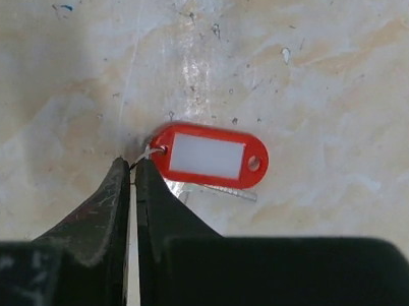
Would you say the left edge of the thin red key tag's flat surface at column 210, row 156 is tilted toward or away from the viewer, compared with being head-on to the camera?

toward

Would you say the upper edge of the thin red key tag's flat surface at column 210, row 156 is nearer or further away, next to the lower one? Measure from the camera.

nearer

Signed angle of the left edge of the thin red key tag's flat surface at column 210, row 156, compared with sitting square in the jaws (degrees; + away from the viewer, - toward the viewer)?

-9

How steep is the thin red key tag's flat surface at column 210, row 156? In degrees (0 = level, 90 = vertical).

1 degree

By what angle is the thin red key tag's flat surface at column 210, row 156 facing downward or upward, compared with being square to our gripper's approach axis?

32 degrees up

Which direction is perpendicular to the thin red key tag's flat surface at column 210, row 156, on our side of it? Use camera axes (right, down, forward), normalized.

x=0.30, y=0.39, z=-0.87

